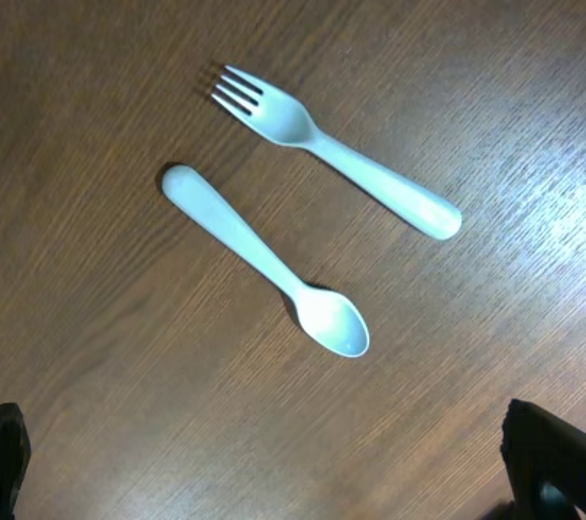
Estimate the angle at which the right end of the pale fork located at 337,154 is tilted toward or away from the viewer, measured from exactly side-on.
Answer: 14 degrees away.
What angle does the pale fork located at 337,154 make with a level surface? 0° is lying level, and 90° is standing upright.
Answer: 0 degrees.
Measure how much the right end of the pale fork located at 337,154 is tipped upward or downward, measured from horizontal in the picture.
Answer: 33 degrees down.
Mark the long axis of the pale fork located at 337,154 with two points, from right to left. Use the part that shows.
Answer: 457,231 and 219,79
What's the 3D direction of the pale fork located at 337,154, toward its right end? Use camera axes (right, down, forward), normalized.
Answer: (0.84, 0.48, 0.27)
